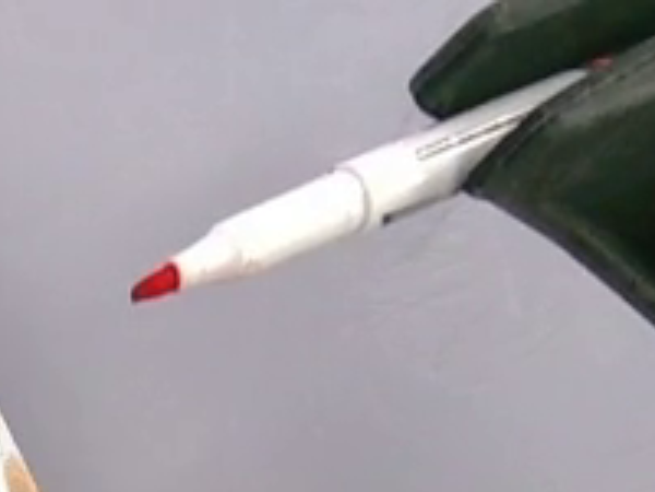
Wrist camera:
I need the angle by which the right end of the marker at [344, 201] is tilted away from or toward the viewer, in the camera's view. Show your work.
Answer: Ends: right [588, 87]; left [132, 300]
Axis, left to right (right, down, forward): (0.80, -0.33, 0.50)
Result: 32° away from the viewer.
